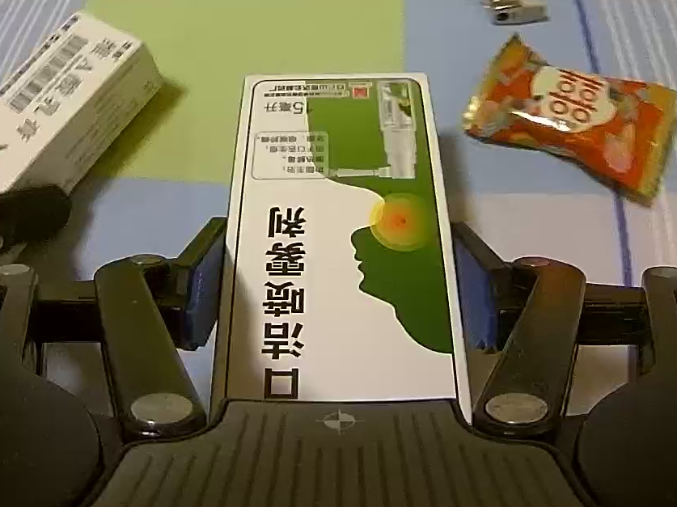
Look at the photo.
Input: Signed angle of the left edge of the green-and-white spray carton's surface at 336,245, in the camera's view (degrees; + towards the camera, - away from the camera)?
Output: -1
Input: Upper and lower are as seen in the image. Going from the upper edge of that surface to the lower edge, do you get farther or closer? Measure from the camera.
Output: closer
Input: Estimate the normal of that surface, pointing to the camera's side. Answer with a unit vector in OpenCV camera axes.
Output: [-0.02, -0.48, -0.88]
